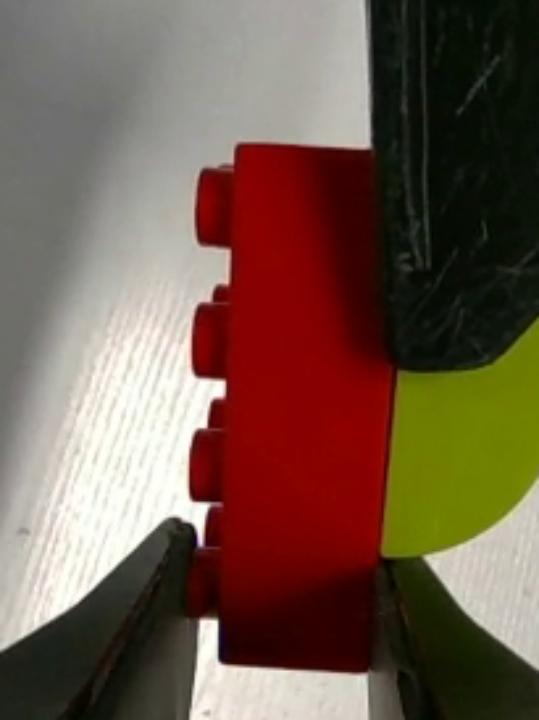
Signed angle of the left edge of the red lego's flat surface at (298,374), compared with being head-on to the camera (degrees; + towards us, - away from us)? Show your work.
Normal (right, down, forward): (-0.08, 0.13, -0.99)
Result: -3
